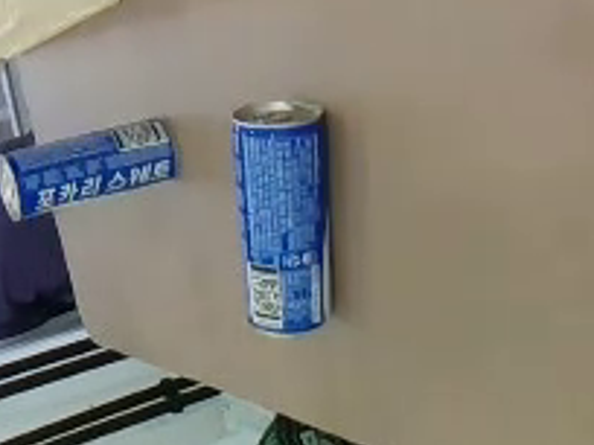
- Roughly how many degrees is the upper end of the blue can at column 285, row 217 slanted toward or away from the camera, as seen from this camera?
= 20 degrees toward
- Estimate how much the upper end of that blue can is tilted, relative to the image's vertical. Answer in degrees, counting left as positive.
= 6
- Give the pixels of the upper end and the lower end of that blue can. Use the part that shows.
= column 273, row 102 and column 295, row 333
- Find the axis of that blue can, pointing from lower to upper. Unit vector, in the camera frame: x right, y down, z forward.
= x=-0.08, y=-0.93, z=-0.35
